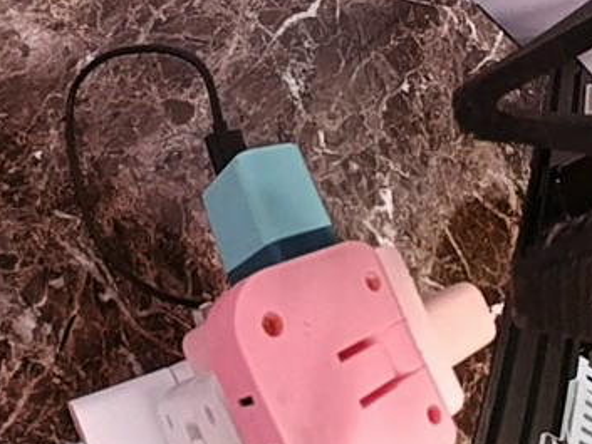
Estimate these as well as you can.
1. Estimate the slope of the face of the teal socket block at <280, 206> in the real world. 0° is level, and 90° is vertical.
3 degrees
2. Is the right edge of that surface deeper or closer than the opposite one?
deeper
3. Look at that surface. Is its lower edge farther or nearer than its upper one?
nearer
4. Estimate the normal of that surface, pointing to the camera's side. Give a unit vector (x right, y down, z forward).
(0.47, -0.38, -0.80)
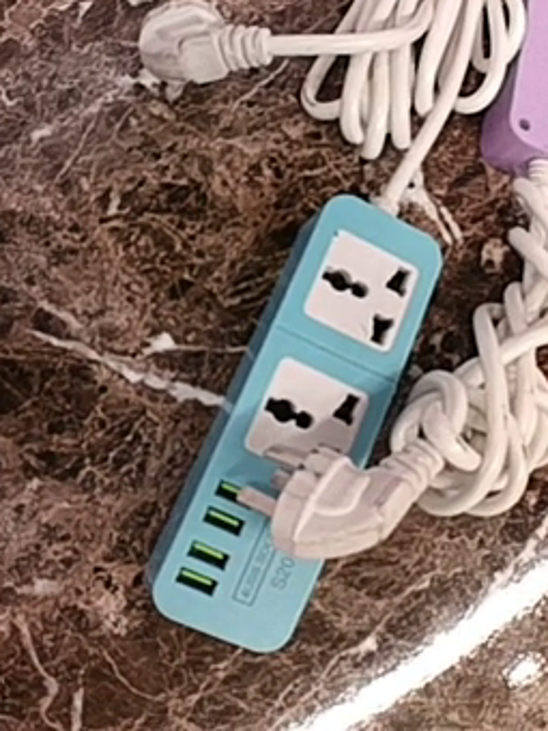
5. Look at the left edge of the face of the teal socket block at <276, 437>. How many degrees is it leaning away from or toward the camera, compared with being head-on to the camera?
13 degrees toward the camera
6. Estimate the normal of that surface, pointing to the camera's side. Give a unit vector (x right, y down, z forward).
(0.22, -0.10, -0.97)
